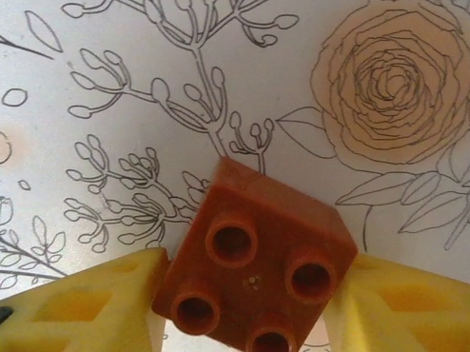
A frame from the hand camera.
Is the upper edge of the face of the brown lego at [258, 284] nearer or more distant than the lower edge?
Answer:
nearer
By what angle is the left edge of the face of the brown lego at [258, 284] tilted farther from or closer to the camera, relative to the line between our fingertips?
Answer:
1 degree farther
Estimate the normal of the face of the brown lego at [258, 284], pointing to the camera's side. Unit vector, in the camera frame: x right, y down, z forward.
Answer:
[-0.04, 0.33, -0.94]
